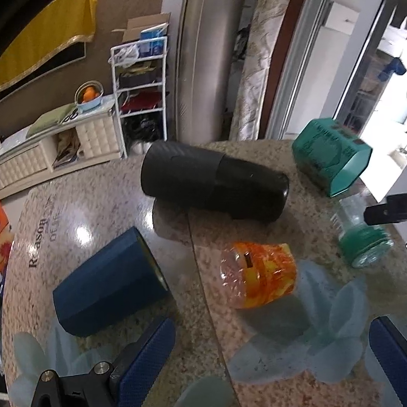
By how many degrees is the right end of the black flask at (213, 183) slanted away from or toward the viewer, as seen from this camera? Toward the viewer by 5°
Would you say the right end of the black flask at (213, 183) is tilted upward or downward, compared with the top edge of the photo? Downward
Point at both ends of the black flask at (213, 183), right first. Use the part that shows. (284, 207) and (142, 163)
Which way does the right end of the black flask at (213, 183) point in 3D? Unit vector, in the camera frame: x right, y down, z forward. (0.95, 0.30, -0.10)
